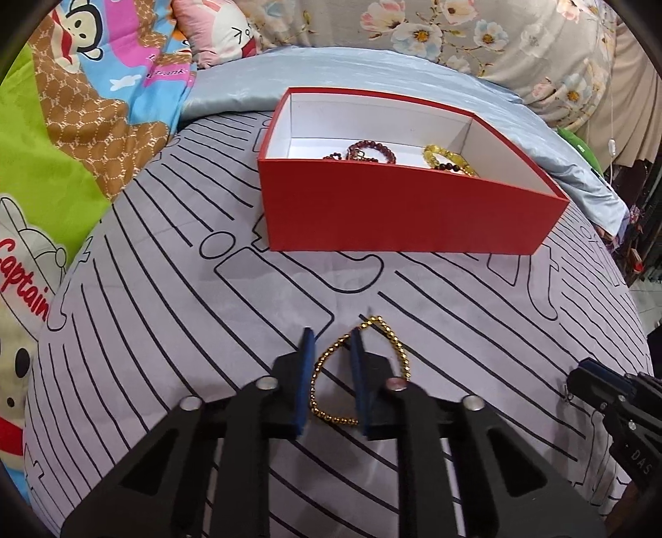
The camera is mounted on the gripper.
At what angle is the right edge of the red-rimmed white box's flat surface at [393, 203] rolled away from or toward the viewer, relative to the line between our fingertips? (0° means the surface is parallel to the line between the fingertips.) 3° away
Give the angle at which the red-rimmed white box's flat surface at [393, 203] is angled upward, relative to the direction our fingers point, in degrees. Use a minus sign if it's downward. -39
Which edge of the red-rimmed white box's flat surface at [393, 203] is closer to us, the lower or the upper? Upper
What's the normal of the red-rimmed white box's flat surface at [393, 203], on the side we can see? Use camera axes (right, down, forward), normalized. x=0.05, y=0.81, z=-0.58
